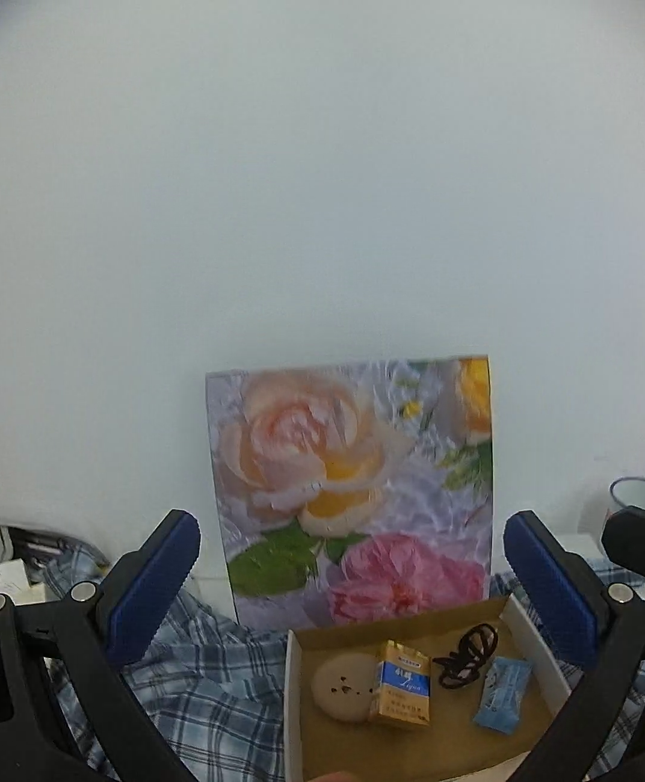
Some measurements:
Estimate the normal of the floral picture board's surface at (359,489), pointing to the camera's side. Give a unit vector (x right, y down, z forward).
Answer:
(-0.06, -0.04, -1.00)
